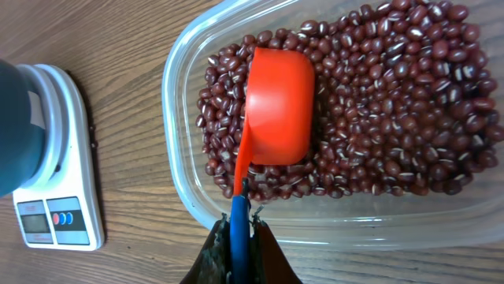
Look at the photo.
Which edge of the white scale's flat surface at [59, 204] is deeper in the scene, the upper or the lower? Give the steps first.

Normal (right, down, forward): x=-0.42, y=0.10, z=-0.90
Result: Lower.

